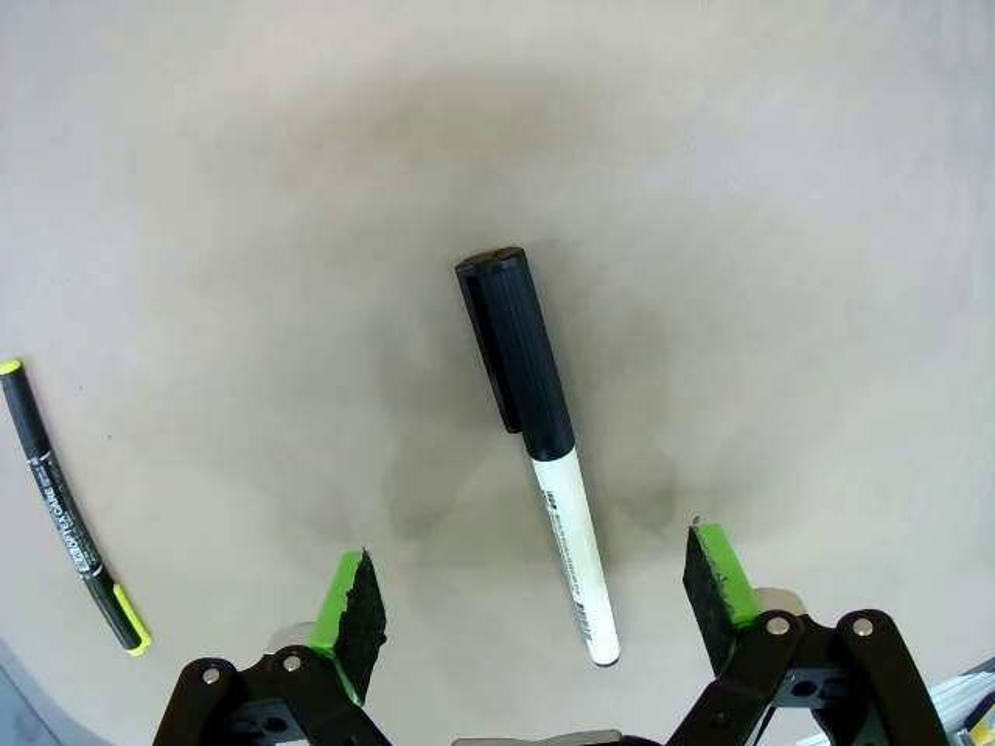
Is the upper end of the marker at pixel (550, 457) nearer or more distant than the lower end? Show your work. Ends: upper (487, 251); lower (611, 664)
Axis, lower to upper (right, down, forward): x=-0.29, y=-0.87, z=-0.41
Result: nearer
